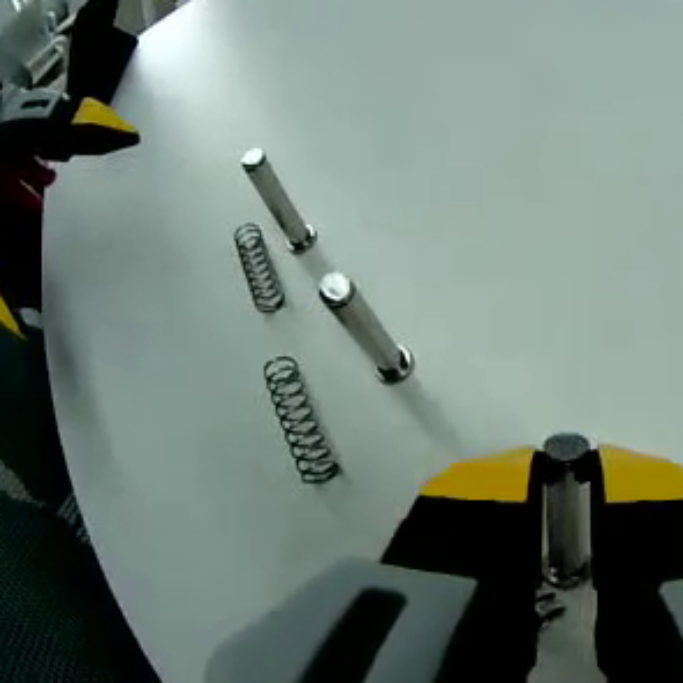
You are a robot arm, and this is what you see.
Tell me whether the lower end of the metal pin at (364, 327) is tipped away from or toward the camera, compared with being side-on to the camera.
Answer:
Away.
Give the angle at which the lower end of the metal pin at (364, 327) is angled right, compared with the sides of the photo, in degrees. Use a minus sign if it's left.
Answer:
38
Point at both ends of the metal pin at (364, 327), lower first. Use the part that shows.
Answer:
(405, 377) and (326, 275)
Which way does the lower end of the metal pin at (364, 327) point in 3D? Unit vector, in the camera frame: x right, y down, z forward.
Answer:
(0.41, 0.44, 0.80)
